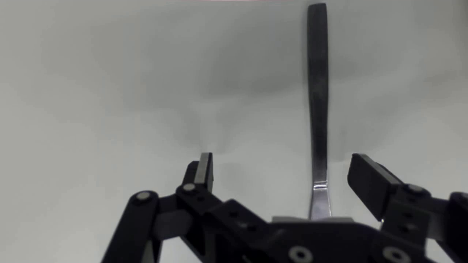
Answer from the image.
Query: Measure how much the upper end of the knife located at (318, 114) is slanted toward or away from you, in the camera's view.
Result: toward me by 13°
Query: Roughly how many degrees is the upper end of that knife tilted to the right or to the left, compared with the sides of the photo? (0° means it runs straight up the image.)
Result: to the left by 1°
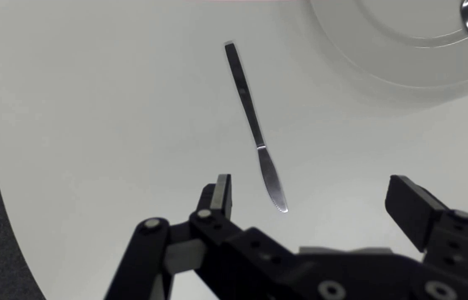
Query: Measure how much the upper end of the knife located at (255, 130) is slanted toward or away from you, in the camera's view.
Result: toward me by 17°
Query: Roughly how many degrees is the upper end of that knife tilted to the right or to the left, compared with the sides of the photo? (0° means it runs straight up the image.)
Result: to the left by 18°
